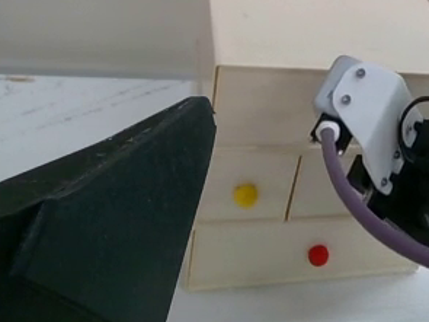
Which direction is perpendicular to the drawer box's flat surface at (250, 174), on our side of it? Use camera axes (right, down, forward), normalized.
[0.07, 0.68, -0.73]
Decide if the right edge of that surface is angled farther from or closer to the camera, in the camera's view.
Farther.
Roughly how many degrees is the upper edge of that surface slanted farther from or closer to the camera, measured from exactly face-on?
Closer by 44 deg.
